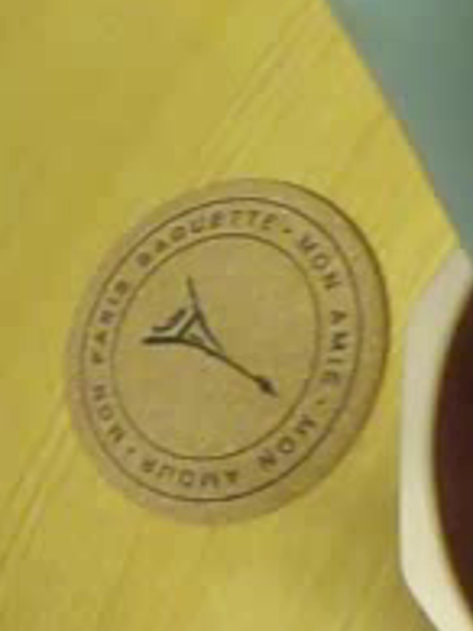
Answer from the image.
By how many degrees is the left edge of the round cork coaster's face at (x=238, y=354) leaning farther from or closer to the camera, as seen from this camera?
Farther by 30°

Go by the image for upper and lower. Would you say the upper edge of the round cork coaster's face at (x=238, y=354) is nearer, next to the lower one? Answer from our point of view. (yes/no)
No

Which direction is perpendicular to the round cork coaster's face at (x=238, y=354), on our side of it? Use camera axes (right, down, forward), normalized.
(-0.47, -0.34, -0.82)

